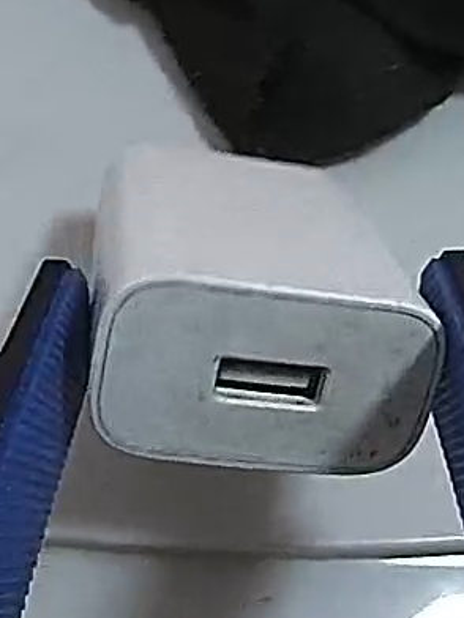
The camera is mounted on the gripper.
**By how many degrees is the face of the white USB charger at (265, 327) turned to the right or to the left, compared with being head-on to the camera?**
right by 6°

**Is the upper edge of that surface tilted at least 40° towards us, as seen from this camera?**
no

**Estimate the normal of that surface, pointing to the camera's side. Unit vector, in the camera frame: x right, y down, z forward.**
[0.06, 0.50, -0.86]

